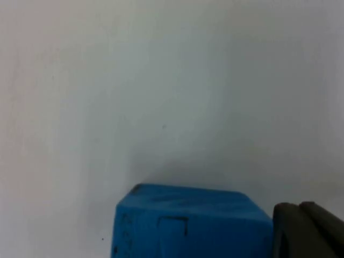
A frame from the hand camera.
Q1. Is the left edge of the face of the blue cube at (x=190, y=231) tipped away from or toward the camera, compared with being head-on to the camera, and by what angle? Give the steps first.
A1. Normal (right, down, forward): x=-0.06, y=-0.14, z=-0.99
Result: 0 degrees

